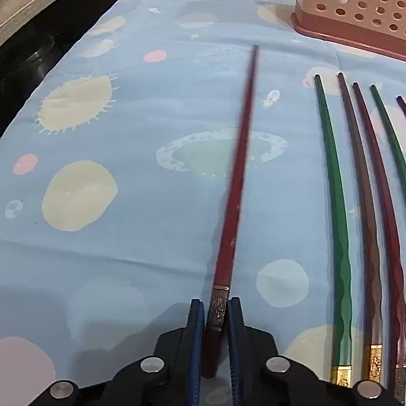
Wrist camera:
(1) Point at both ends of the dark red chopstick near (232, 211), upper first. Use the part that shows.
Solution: (255, 45) and (206, 377)
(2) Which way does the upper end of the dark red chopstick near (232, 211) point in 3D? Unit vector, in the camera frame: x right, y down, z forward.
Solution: [0.17, -0.85, 0.50]
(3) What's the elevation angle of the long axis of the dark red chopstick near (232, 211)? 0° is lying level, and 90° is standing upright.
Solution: 0 degrees
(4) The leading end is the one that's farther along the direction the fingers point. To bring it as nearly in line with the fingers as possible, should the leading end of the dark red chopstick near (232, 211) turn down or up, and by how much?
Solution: Turn it 49 degrees down
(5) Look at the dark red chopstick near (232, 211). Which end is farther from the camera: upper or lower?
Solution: The upper end
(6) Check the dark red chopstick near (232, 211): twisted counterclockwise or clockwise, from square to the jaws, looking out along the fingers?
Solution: Clockwise
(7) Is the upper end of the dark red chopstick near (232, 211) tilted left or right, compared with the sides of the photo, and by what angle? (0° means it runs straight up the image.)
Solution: 8 degrees right
